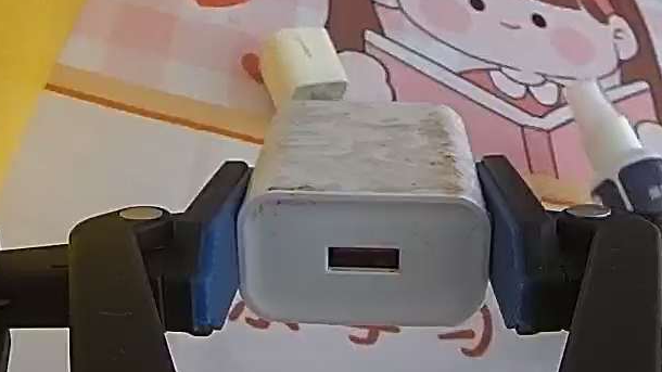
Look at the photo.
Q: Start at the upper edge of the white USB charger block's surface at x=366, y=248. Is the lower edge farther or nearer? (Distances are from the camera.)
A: farther
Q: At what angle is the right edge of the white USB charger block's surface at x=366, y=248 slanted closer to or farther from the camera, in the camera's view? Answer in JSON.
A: {"direction": "closer", "degrees": 4}
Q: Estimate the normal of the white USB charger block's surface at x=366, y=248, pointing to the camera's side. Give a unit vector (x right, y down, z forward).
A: (-0.09, 0.48, -0.87)
